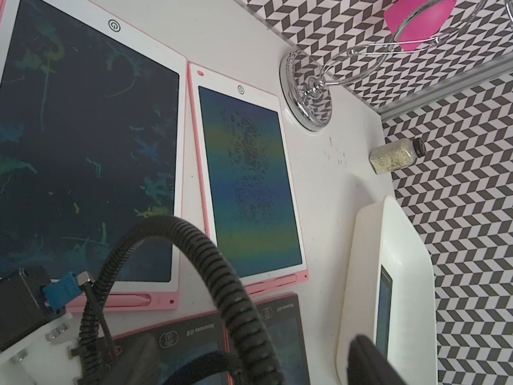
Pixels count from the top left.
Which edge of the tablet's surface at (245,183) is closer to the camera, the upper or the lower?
the lower edge
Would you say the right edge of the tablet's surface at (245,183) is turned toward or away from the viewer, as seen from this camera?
away from the viewer
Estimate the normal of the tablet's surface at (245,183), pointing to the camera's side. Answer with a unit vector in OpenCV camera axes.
x=0.75, y=-0.21, z=-0.63
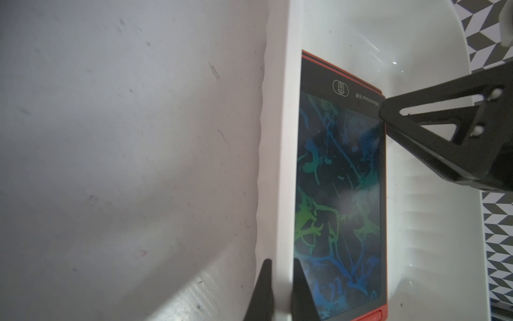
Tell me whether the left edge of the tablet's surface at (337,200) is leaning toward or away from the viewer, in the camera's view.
toward the viewer
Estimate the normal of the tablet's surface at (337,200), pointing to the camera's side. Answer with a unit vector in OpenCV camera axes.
x=0.35, y=-0.06, z=-0.93
